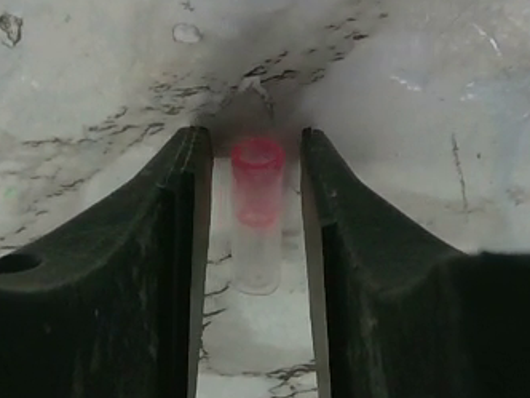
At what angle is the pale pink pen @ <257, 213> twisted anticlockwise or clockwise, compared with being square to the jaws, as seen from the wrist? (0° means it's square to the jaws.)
3° clockwise.
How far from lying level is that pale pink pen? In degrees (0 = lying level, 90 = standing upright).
6°.
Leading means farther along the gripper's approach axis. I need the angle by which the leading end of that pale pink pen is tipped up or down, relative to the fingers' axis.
70° up.
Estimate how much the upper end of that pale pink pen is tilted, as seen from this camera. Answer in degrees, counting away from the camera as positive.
-44
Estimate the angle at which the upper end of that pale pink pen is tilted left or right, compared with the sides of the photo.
1° right.
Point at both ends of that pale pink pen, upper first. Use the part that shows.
<258, 138> and <256, 293>
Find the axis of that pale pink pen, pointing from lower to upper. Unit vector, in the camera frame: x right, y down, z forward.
(0.01, -0.74, -0.67)
